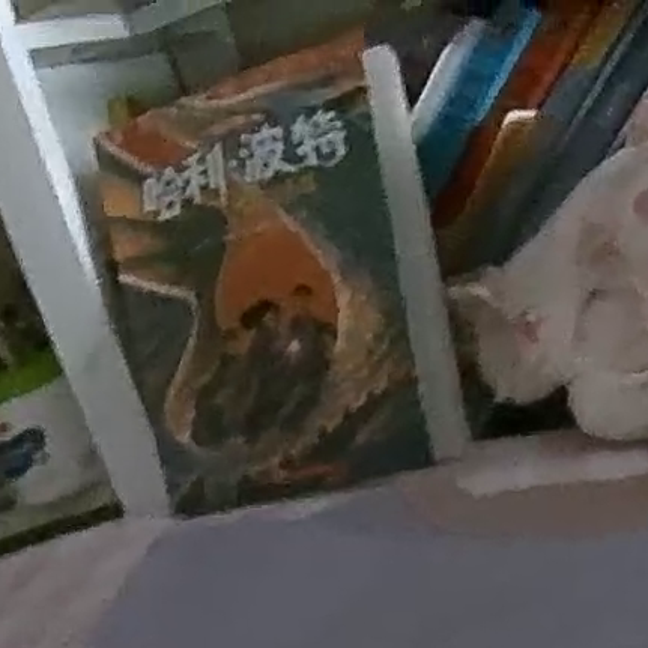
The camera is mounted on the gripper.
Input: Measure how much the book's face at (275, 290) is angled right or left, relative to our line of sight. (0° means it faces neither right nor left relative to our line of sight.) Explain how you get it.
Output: Normal (right, down, forward): (-0.53, 0.06, -0.85)
Result: 34 degrees left
